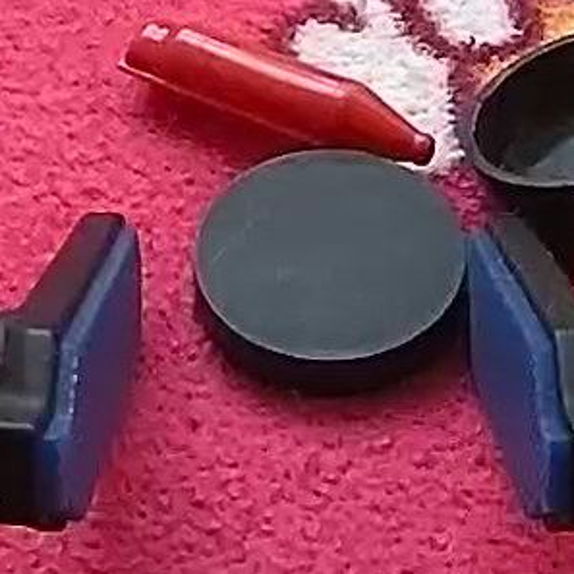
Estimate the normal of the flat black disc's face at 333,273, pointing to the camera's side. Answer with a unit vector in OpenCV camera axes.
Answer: (-0.10, -0.57, -0.82)
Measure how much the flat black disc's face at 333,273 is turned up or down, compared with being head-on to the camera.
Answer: 35° up
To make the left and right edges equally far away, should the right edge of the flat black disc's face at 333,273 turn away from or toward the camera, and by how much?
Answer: turn it 6° away from the camera
